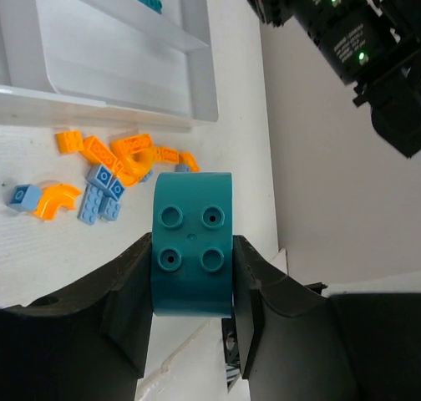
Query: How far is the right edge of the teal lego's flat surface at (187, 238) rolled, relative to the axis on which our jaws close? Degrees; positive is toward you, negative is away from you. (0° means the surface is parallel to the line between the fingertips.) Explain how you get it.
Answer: Normal (right, down, forward): x=-0.03, y=-0.18, z=-0.98
Line between the fingertips: x=1.00, y=-0.01, z=-0.01
Result: 1
